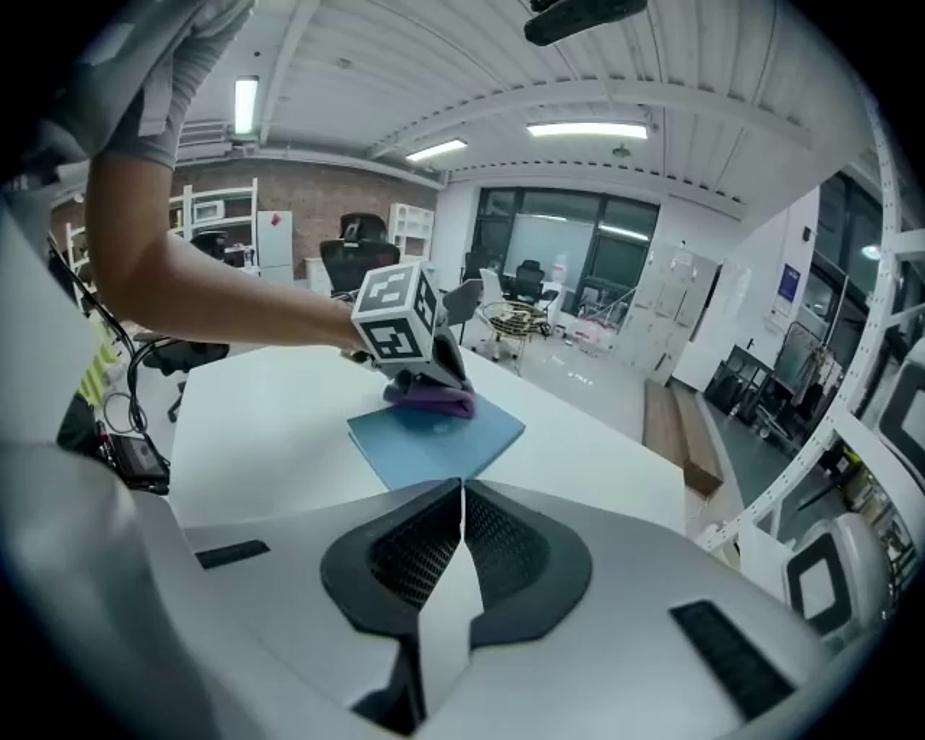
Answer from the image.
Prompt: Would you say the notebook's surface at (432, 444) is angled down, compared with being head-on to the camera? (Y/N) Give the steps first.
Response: Normal (right, down, forward): x=0.18, y=-0.84, z=-0.51
Result: N

